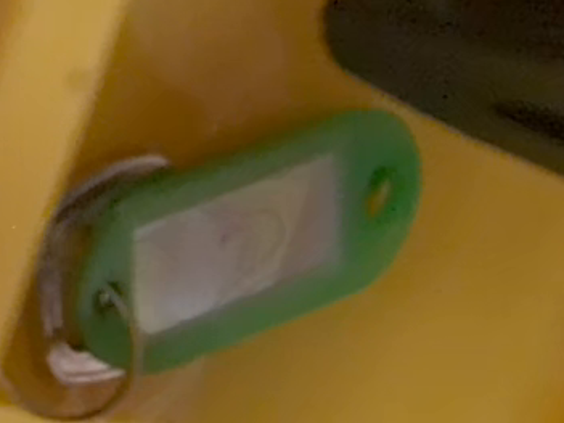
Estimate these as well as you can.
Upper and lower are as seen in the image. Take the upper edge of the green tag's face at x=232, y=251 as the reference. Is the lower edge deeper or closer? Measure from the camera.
Deeper

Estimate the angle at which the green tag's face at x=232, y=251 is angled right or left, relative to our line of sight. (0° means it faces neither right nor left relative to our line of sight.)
40 degrees right

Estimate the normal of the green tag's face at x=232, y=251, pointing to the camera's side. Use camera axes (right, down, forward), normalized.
(0.64, 0.26, -0.72)

